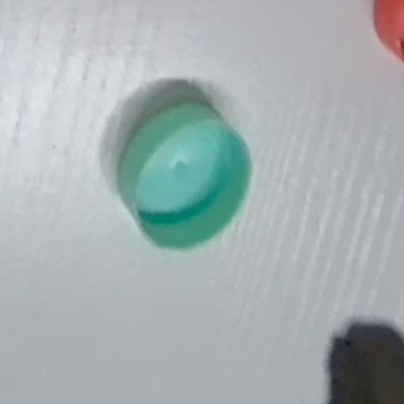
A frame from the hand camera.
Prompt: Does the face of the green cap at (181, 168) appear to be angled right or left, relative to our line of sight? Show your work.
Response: Normal (right, down, forward): x=0.45, y=0.51, z=-0.74
Result: Right.

